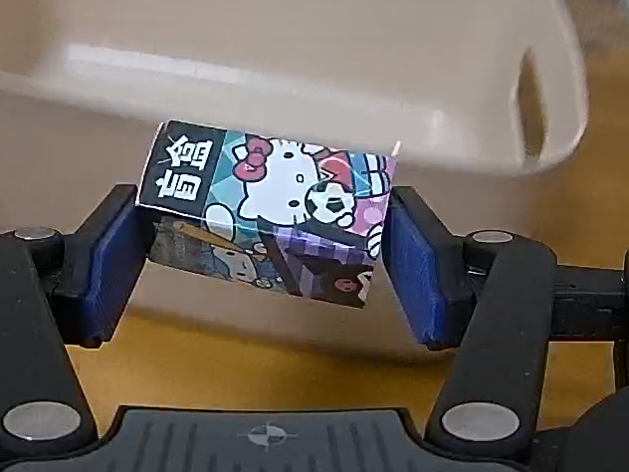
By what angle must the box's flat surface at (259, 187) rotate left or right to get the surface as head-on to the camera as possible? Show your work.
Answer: Normal (right, down, forward): x=0.07, y=-0.46, z=-0.88
Result: 0°
